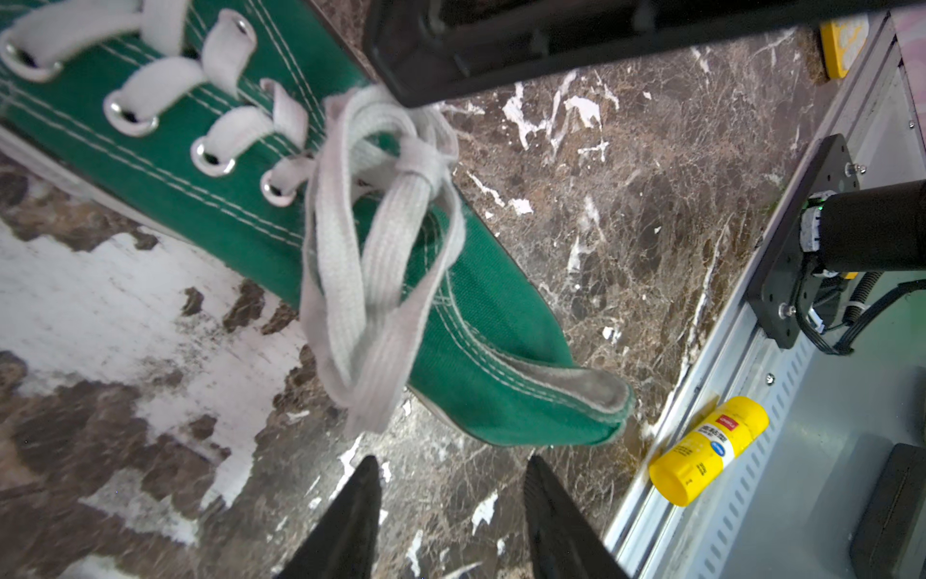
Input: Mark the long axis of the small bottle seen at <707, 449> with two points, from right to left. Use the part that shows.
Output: <757, 402> and <661, 494>
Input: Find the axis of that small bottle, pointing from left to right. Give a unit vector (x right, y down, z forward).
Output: (0.85, -0.35, 0.39)
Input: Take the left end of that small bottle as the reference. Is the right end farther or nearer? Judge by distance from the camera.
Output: farther
